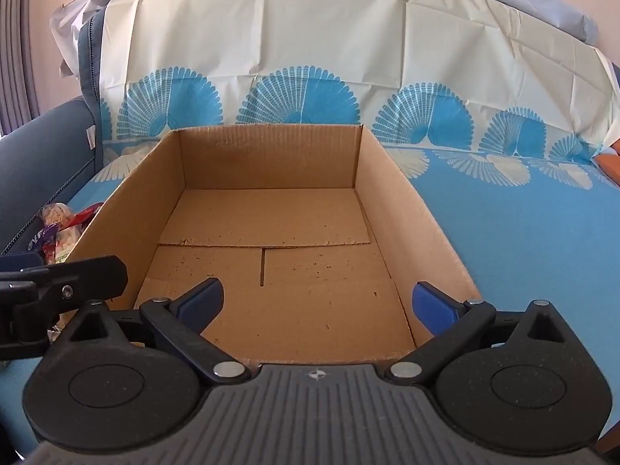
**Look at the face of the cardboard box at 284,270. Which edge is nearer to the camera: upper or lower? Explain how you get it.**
Normal (right, down, forward): x=0.00, y=-0.77, z=-0.63
Result: The lower edge

